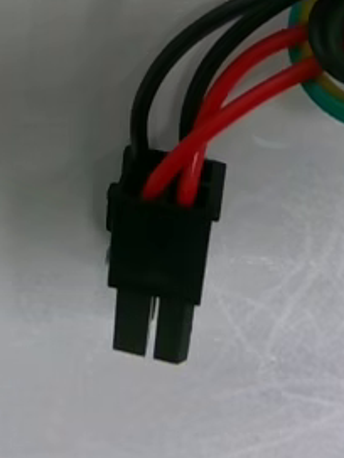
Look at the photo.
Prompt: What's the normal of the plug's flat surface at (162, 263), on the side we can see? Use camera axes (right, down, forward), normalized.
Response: (-0.06, 0.57, -0.82)

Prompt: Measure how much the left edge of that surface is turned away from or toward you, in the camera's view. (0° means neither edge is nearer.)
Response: Away from me by 5 deg.

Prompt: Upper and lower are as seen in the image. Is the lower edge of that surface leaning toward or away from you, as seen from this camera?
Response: Away from me.

